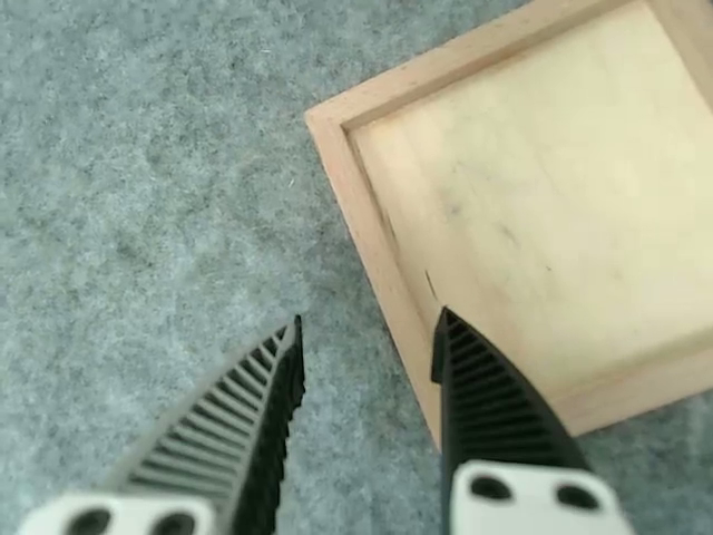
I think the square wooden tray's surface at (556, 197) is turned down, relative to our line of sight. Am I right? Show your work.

Normal (right, down, forward): (-0.19, -0.14, -0.97)
Result: Nope.

